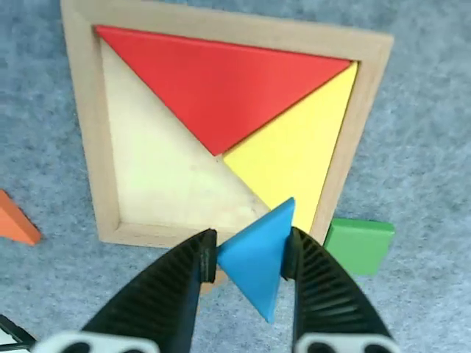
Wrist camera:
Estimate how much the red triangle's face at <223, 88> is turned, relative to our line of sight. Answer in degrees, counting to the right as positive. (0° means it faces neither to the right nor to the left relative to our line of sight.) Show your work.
Normal (right, down, forward): x=-0.04, y=0.53, z=-0.84
Result: -4
